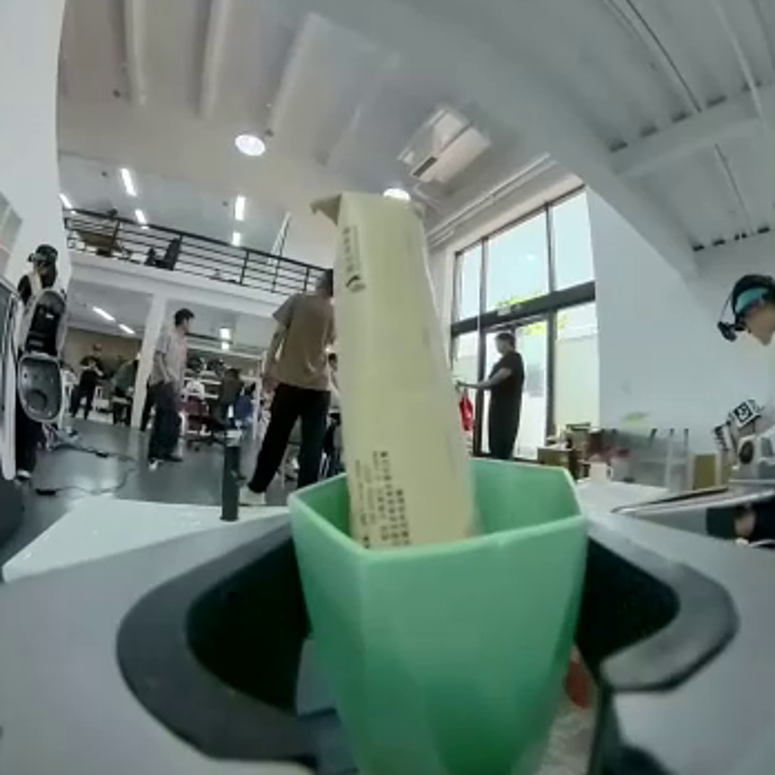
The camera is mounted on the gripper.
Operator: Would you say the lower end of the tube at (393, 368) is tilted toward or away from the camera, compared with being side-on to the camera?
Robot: toward
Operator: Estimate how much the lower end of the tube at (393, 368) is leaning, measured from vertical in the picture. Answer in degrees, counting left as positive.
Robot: -6
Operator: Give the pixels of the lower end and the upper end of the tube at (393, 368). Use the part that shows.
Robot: (416, 547) and (378, 189)
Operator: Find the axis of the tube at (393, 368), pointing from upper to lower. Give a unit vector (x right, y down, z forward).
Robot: x=0.10, y=0.95, z=-0.28
